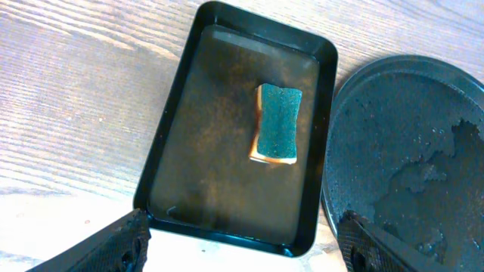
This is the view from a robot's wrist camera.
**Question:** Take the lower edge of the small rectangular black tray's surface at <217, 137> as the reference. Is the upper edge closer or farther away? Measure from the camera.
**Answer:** Farther away

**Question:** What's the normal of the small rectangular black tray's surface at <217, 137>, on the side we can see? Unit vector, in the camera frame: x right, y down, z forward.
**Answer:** x=0.19, y=-0.24, z=-0.95

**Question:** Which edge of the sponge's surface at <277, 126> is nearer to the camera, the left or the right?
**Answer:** The left edge

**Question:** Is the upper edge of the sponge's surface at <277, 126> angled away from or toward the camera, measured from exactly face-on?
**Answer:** Away

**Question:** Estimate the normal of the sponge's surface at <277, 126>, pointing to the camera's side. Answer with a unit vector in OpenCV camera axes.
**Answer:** x=0.14, y=-0.24, z=-0.96

